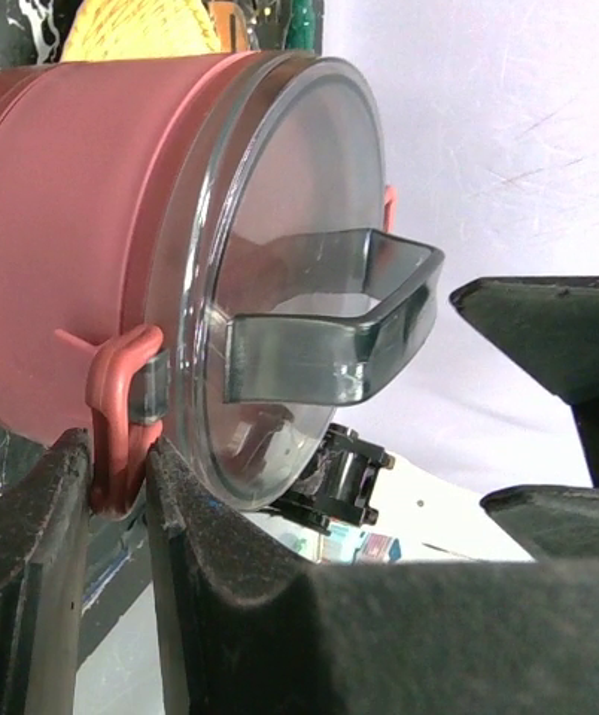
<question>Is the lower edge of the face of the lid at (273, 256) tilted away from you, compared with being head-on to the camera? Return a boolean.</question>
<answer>True</answer>
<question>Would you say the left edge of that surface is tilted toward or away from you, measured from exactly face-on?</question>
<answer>Toward.</answer>
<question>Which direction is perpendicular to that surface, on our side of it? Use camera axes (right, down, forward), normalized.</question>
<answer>(0.91, 0.22, -0.36)</answer>
